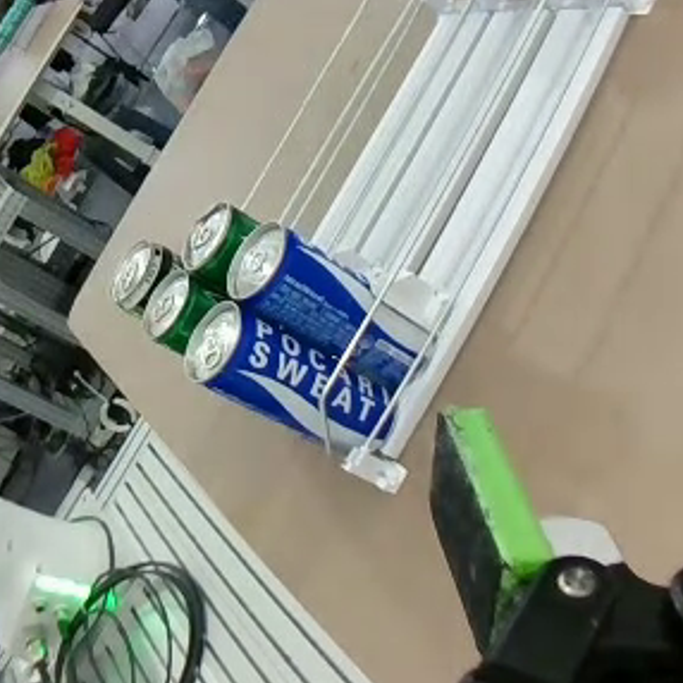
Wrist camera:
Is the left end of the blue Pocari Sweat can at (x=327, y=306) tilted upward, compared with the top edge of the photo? Yep.
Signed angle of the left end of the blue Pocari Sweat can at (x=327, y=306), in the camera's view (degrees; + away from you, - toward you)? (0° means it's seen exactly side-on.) -31
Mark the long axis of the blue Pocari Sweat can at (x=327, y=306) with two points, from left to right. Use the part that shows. (x=237, y=252) and (x=416, y=359)
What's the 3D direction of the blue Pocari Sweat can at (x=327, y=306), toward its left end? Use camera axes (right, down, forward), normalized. (-0.73, -0.42, -0.54)
